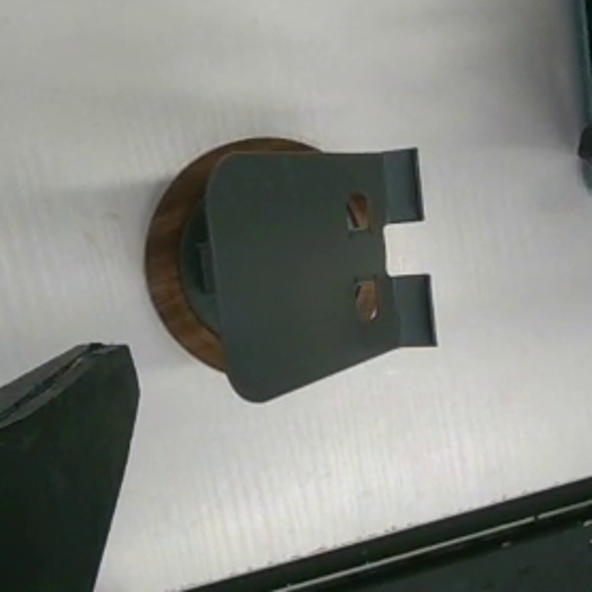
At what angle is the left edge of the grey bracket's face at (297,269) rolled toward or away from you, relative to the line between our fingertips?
63° toward me
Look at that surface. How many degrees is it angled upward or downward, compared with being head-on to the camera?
6° upward
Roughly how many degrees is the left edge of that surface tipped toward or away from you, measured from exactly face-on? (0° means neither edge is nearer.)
57° toward me
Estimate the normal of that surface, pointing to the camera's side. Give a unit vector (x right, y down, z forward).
[0.84, -0.04, -0.55]
